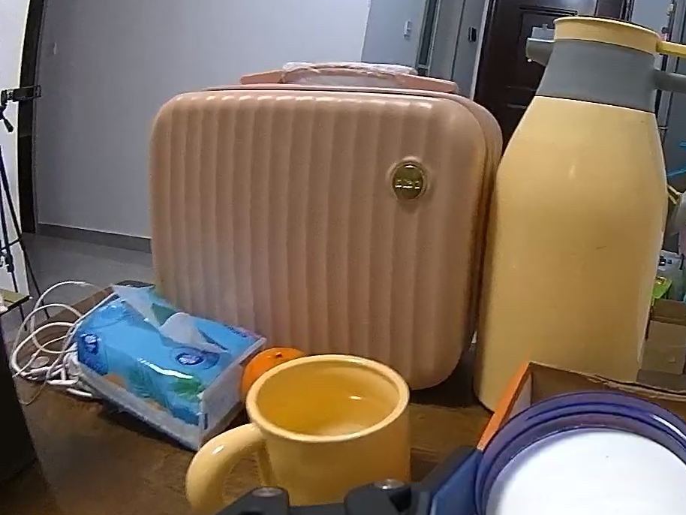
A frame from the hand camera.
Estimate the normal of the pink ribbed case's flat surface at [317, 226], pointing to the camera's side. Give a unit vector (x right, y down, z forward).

x=-0.39, y=0.26, z=-0.89

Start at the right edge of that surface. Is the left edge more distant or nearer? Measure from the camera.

More distant

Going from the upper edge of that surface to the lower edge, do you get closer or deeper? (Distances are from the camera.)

Deeper

